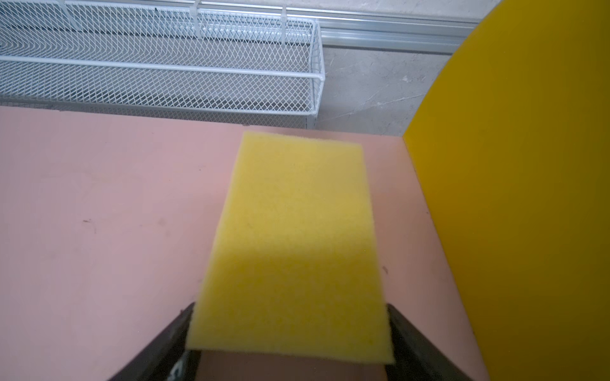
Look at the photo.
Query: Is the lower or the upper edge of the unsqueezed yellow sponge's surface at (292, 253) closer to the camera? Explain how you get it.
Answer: Normal (right, down, forward): x=0.11, y=-0.57, z=-0.81
Result: lower
